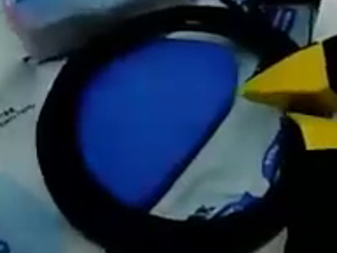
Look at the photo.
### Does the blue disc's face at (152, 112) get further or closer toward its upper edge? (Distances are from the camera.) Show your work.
Normal (right, down, forward): (0.00, -0.47, -0.89)
Result: Further

